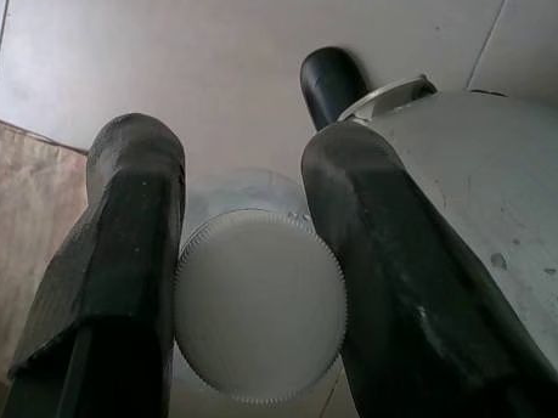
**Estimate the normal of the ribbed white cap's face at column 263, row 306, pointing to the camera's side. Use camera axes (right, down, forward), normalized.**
(0.08, 0.03, -1.00)

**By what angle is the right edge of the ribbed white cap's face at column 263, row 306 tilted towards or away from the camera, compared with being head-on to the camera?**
away from the camera by 3 degrees

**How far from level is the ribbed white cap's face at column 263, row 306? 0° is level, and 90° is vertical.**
23 degrees

